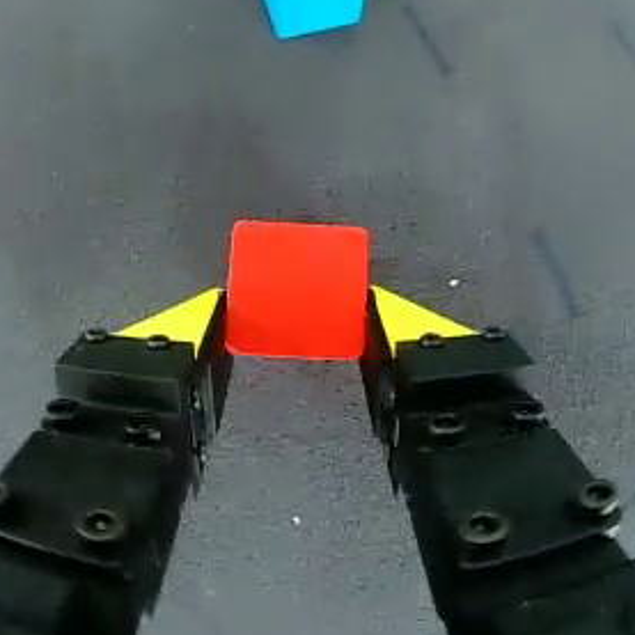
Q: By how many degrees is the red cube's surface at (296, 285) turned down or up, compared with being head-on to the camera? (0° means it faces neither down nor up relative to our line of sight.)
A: 7° up
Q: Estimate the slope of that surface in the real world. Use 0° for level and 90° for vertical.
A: 2°
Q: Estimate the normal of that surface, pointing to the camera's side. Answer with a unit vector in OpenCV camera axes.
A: x=0.03, y=-0.05, z=-1.00
